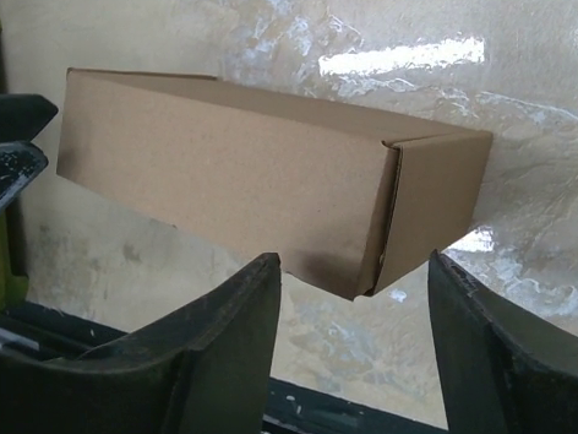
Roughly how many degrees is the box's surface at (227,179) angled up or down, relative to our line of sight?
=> 3° down.
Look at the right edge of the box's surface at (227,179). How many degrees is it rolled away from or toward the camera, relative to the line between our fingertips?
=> 30° toward the camera.
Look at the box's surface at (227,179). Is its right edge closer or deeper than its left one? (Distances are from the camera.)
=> Closer.
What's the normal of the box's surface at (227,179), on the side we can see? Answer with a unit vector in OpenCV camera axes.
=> x=-0.62, y=0.10, z=-0.78
